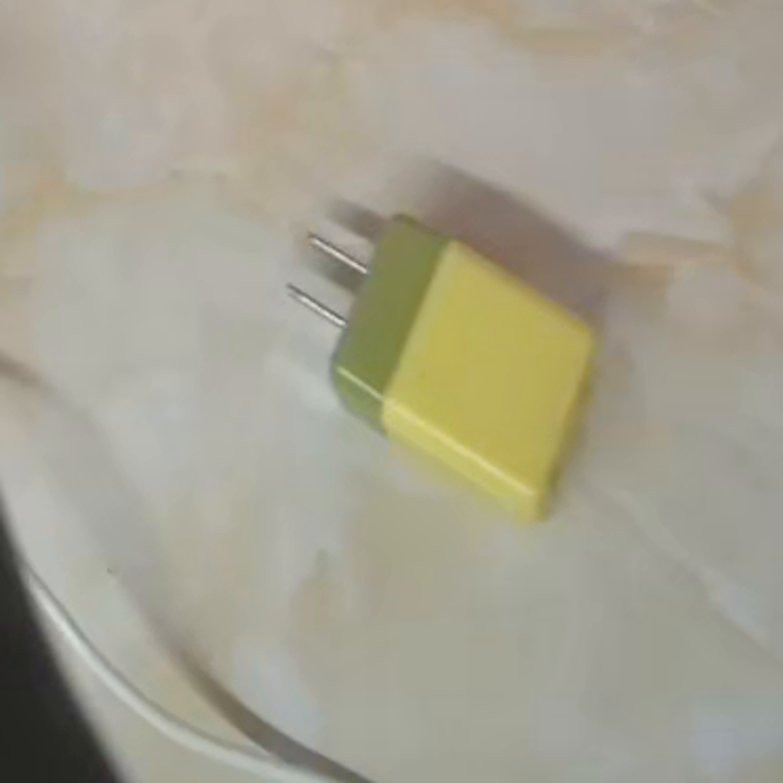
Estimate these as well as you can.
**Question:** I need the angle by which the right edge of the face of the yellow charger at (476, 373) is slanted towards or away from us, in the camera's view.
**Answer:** towards us by 1 degree

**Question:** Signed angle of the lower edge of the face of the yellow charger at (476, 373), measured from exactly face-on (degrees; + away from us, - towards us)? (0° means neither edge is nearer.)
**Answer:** -14

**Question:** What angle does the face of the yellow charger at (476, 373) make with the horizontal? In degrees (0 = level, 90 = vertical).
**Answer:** 1 degree

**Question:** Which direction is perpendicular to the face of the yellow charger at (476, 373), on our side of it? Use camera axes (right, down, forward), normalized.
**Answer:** (-0.06, -0.23, -0.97)

